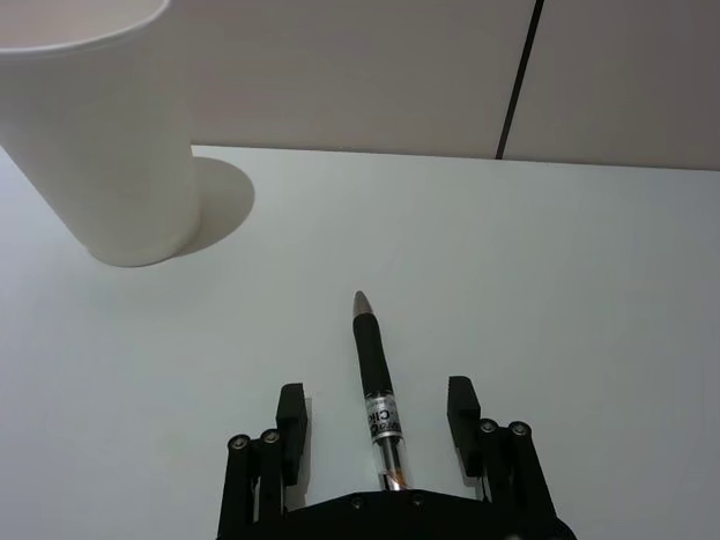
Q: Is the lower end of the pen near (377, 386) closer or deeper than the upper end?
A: Closer
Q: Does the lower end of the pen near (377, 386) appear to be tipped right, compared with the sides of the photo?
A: Yes
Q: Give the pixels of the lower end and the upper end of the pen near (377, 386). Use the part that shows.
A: (398, 490) and (358, 291)
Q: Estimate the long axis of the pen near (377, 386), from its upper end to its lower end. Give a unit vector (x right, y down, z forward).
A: x=0.16, y=0.76, z=-0.63
